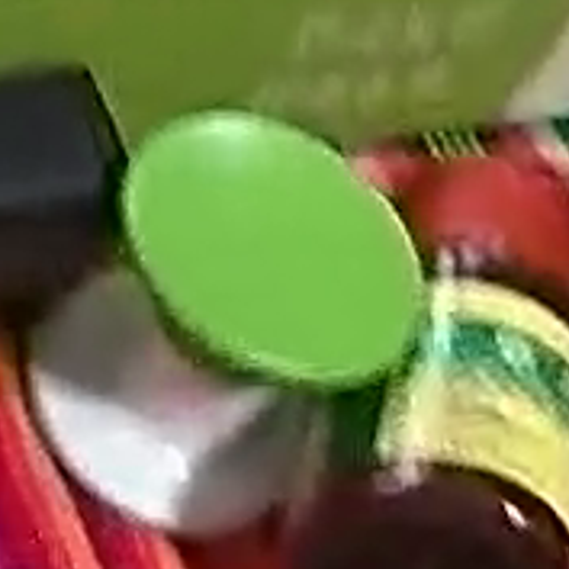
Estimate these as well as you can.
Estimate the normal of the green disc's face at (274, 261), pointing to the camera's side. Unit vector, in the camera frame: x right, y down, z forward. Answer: x=0.42, y=-0.60, z=-0.68
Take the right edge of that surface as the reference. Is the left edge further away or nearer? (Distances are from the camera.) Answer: Nearer.
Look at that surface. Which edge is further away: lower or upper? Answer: Upper.
